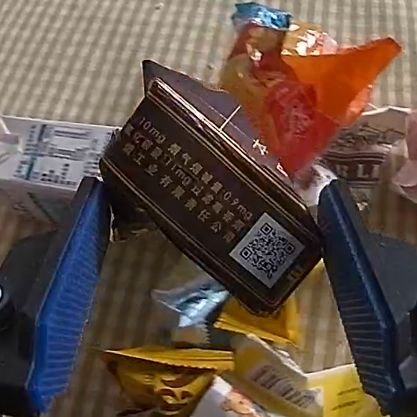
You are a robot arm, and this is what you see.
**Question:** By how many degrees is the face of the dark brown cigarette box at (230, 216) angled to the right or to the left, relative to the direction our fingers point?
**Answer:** 3° to the left

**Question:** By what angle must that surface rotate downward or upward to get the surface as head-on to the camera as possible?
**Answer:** turn it 16° upward

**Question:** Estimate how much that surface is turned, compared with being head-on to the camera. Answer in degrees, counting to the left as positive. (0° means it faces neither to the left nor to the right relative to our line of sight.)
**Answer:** 1

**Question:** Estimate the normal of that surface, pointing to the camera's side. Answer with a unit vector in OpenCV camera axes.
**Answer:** (-0.05, 0.26, -0.96)

